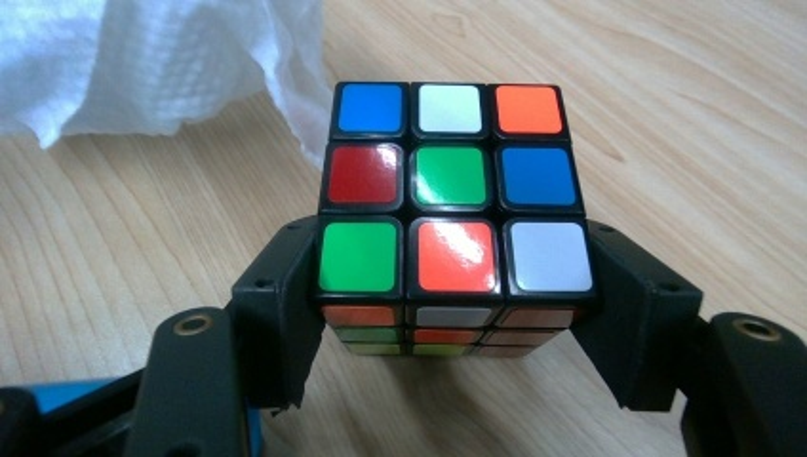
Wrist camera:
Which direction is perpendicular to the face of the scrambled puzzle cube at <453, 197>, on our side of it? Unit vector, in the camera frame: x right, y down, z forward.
[-0.01, -0.45, -0.89]
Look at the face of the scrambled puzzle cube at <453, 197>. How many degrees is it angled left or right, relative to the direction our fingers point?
Left by 2°
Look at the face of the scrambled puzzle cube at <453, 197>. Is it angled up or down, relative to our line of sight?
Up
